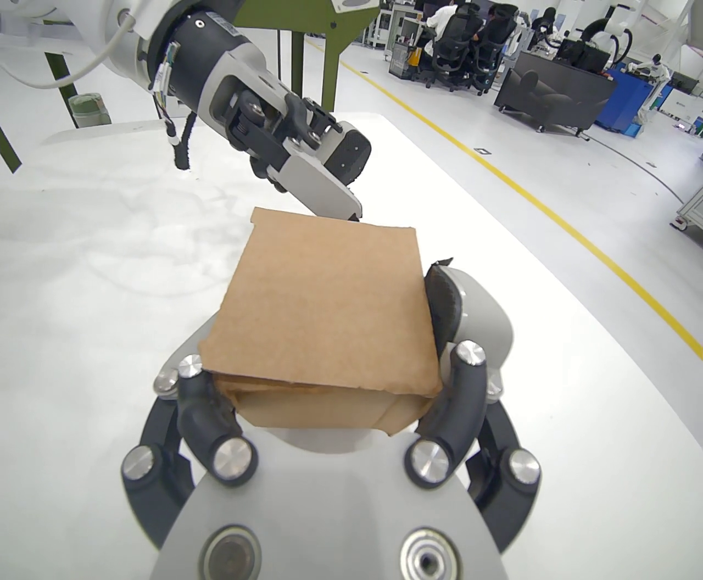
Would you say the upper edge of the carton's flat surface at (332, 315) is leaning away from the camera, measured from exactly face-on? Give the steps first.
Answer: Normal (right, down, forward): x=0.11, y=-0.59, z=-0.80
Result: yes
